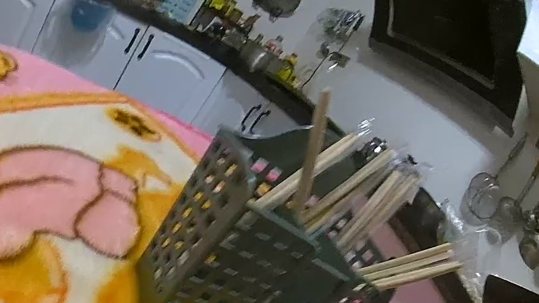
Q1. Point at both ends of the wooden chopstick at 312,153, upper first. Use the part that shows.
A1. 325,87 and 295,217

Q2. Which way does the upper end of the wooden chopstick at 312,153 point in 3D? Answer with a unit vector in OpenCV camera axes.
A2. x=0.24, y=-0.96, z=-0.12

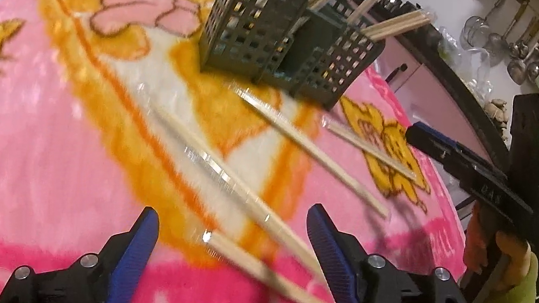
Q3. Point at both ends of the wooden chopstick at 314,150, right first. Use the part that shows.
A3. 387,216 and 235,88

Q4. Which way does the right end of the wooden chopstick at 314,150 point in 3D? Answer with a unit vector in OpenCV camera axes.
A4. x=0.78, y=0.62, z=0.07

